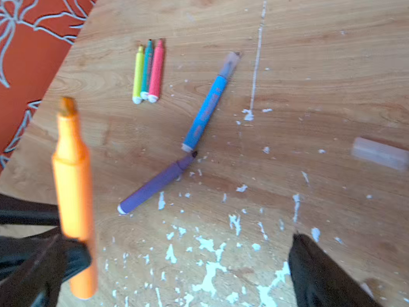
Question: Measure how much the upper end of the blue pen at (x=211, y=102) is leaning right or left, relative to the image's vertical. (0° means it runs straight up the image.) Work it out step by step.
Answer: Ends: upper (x=236, y=51); lower (x=185, y=151)
Result: 27 deg right

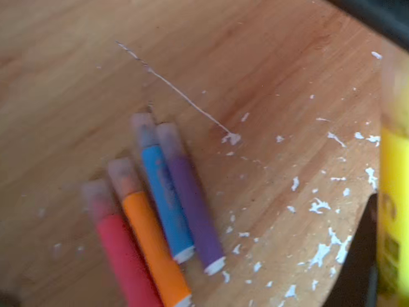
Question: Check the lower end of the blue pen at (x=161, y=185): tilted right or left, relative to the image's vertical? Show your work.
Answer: Ends: lower (x=185, y=260); upper (x=139, y=112)
Result: right

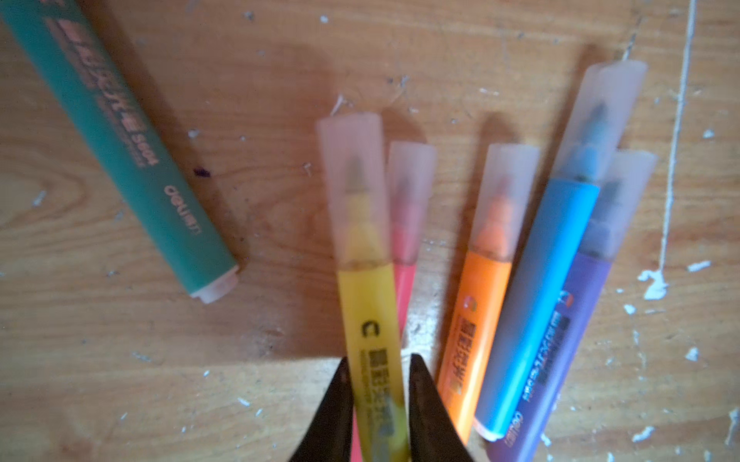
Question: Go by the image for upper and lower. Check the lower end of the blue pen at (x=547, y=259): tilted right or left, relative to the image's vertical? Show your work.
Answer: Ends: lower (x=483, y=437); upper (x=617, y=60)
Result: left

